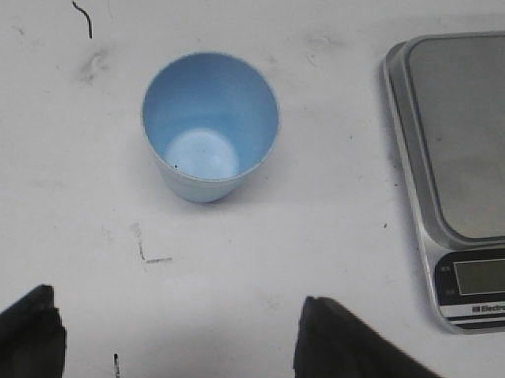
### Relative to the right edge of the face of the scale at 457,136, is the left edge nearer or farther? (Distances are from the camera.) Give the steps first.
Normal (right, down, forward): (0.13, -0.28, -0.95)
Result: nearer

